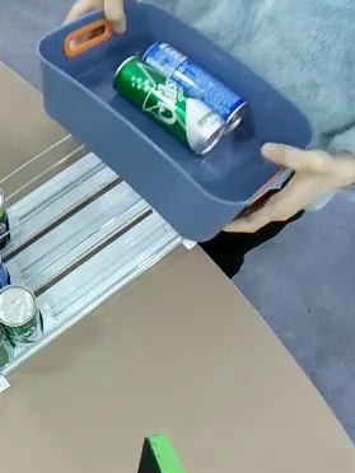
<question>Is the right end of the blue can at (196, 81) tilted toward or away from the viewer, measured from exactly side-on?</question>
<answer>Toward.</answer>
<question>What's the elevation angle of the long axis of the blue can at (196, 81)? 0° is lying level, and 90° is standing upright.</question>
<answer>0 degrees.</answer>
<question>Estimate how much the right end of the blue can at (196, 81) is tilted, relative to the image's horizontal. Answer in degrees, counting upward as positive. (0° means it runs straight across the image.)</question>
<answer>-35</answer>
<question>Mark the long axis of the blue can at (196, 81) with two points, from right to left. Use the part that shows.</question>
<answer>(244, 116) and (147, 48)</answer>
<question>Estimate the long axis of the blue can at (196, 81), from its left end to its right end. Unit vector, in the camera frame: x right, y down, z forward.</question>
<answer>x=0.73, y=0.66, z=-0.14</answer>
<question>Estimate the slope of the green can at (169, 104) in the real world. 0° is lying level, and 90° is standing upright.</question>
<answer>1 degree.</answer>
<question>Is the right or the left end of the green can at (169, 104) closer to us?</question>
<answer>Right.</answer>
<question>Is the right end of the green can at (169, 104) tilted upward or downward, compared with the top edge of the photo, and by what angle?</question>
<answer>Down by 37 degrees.</answer>
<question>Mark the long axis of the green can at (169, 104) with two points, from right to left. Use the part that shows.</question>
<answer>(217, 142) and (118, 67)</answer>
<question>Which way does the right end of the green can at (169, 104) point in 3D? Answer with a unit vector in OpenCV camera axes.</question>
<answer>x=0.72, y=0.68, z=-0.14</answer>
